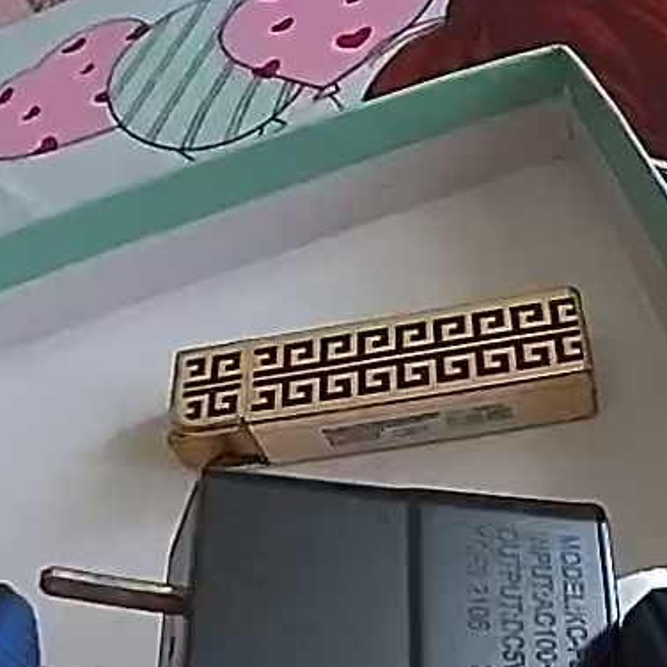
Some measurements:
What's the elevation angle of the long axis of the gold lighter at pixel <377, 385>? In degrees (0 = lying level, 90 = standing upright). 0 degrees
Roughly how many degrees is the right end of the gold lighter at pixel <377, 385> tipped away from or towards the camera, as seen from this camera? 10 degrees towards the camera
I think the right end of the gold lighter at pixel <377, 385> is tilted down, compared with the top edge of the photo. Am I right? No
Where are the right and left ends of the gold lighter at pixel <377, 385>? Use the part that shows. <589, 347> and <166, 421>
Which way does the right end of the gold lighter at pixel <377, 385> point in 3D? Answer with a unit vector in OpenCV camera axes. (0.96, -0.18, -0.20)
